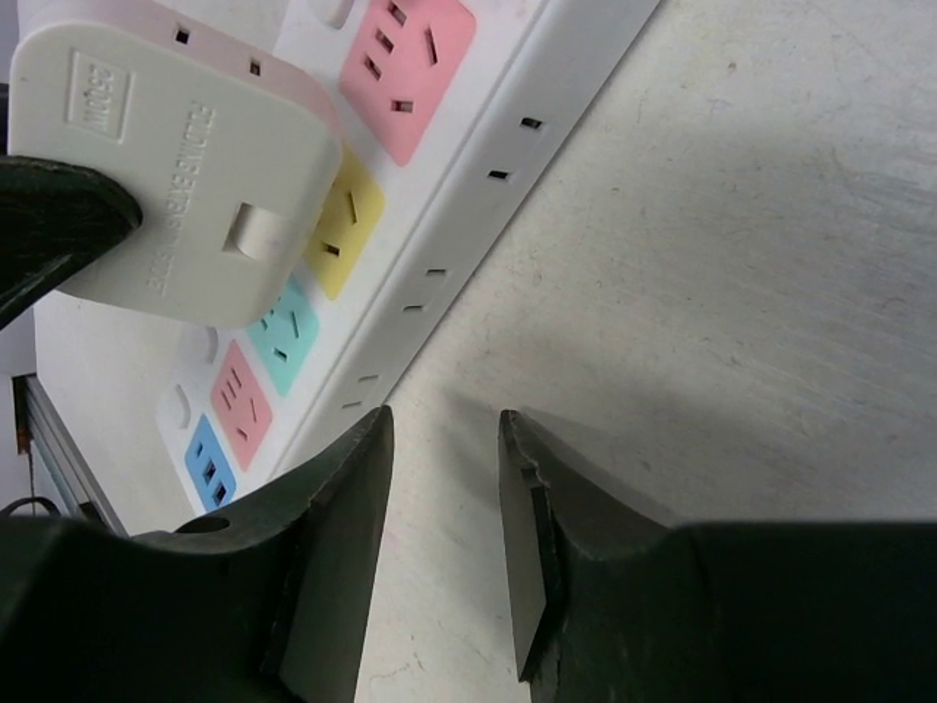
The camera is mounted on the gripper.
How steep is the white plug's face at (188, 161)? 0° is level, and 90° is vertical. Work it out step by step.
Normal (right, down, forward): x=0.21, y=0.74, z=-0.64
Up: x=-0.68, y=0.10, z=-0.72
Result: 67°
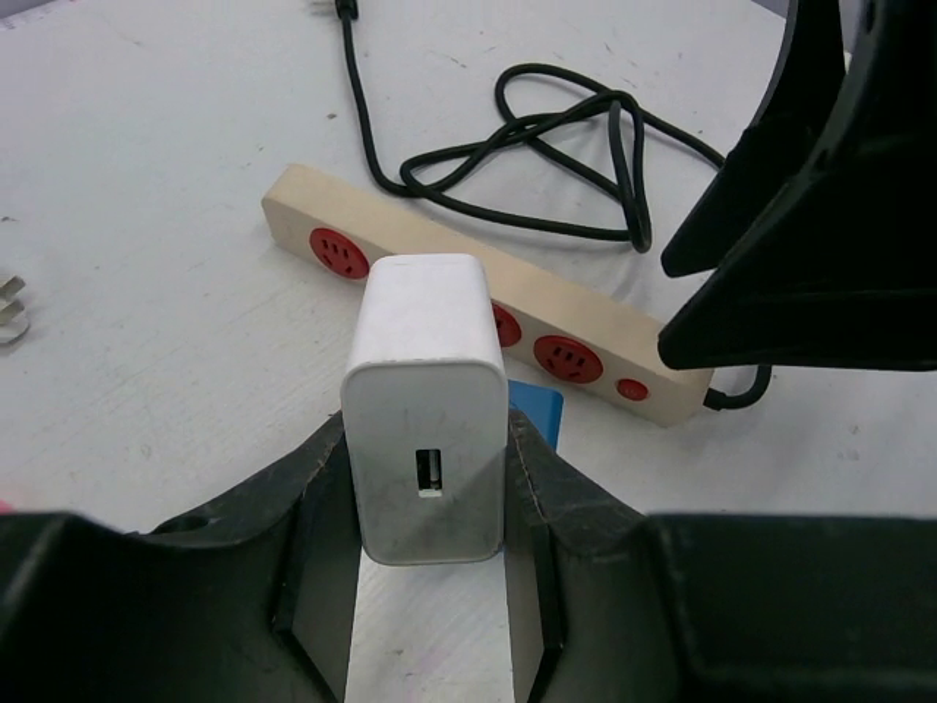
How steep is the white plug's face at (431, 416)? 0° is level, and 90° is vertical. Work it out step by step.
Normal (right, down, forward): x=0.07, y=0.40, z=-0.92
Up: x=0.10, y=-0.49, z=-0.87
Result: 53°
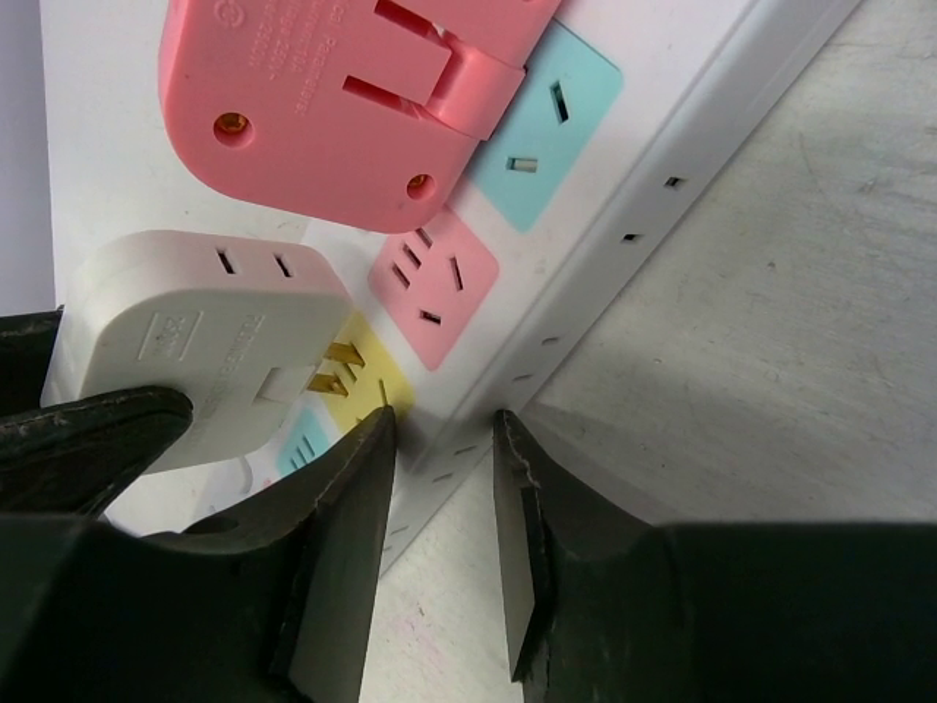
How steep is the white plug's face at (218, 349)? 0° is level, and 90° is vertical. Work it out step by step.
Normal (right, down, forward): x=0.50, y=0.74, z=-0.45
Up: x=-0.69, y=0.10, z=-0.72
Result: 87°
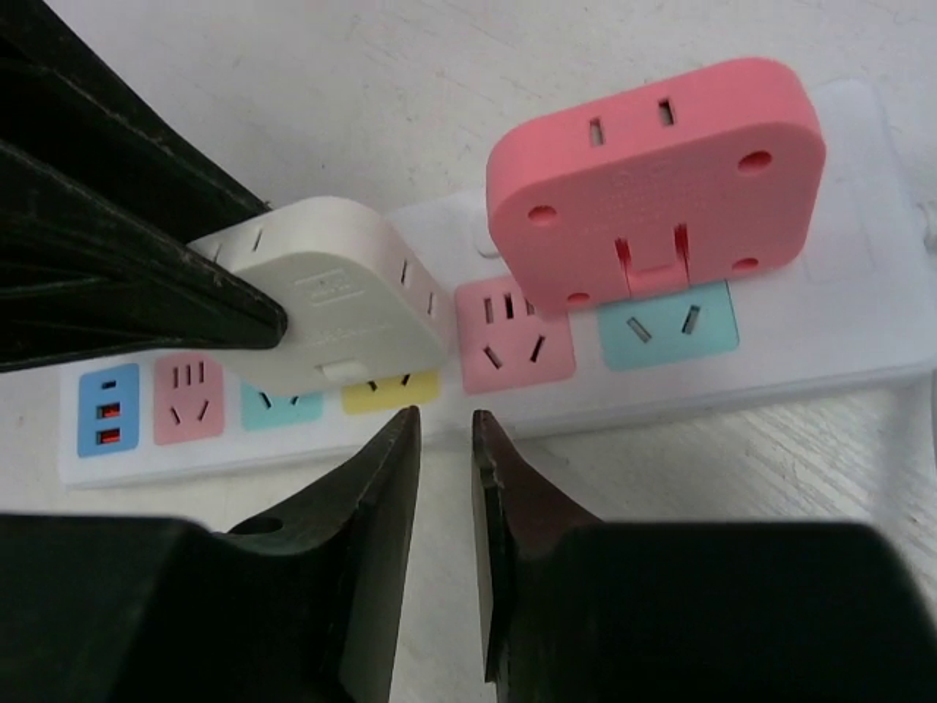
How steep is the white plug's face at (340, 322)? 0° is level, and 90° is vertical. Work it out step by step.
Normal (right, down, forward): x=0.00, y=0.86, z=-0.52
Up: x=-0.37, y=-0.18, z=-0.91
Result: 72°
